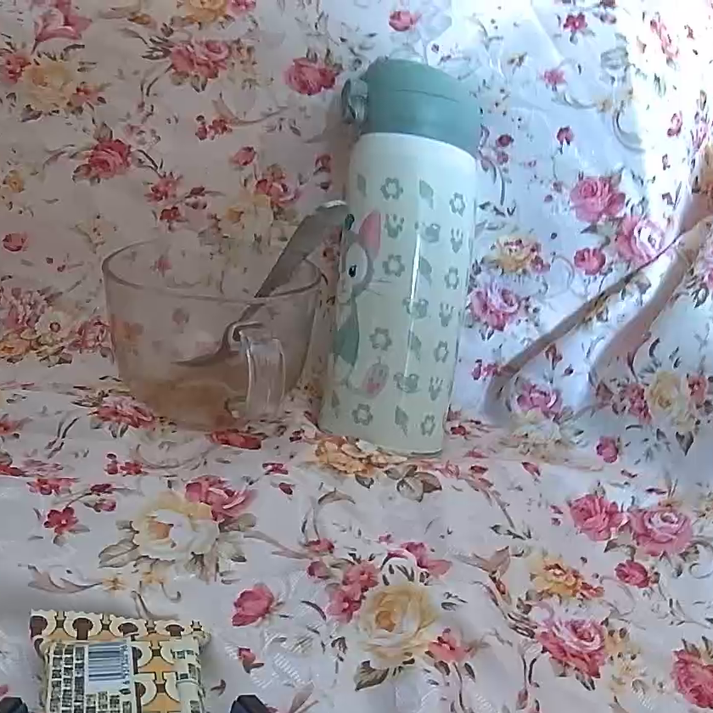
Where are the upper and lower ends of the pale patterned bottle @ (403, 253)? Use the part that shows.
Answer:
(410, 61) and (379, 448)
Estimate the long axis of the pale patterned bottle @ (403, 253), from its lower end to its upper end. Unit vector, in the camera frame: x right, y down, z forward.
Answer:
(0.14, -0.99, -0.08)
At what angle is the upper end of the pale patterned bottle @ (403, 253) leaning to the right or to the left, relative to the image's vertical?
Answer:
To the right by 5 degrees
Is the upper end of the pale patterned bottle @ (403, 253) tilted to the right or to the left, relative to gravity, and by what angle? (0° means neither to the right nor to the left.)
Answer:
To the left by 3 degrees
